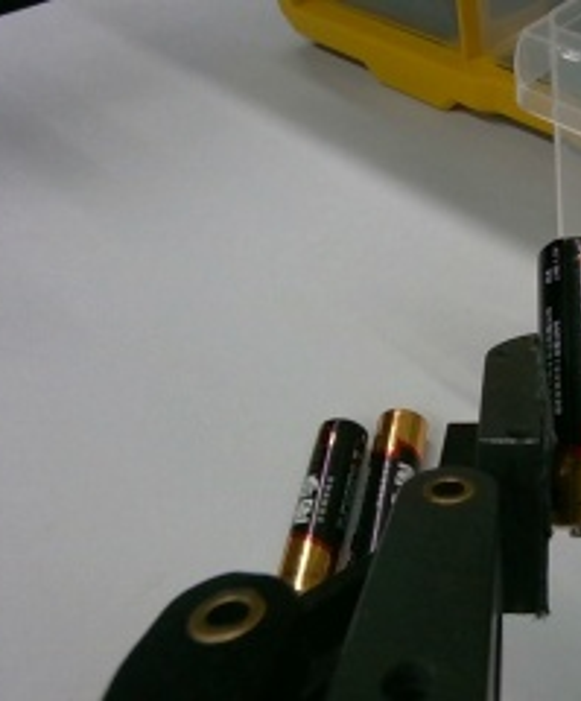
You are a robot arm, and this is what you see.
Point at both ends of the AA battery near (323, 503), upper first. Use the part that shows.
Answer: (345, 420) and (300, 591)
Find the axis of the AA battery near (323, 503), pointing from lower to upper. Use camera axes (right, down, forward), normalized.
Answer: [0.26, -0.79, 0.56]
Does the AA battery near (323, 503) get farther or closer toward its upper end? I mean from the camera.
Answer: farther
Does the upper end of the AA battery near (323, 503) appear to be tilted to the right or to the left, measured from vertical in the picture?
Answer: to the right
